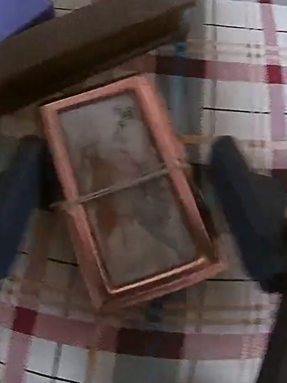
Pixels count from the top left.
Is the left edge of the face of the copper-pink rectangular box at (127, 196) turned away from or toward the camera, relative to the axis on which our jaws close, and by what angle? Away by 2 degrees
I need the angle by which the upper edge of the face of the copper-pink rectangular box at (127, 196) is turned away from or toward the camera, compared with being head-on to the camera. Away by 8 degrees
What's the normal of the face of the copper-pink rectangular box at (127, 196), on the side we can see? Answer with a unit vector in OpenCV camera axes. x=0.01, y=-0.15, z=-0.99
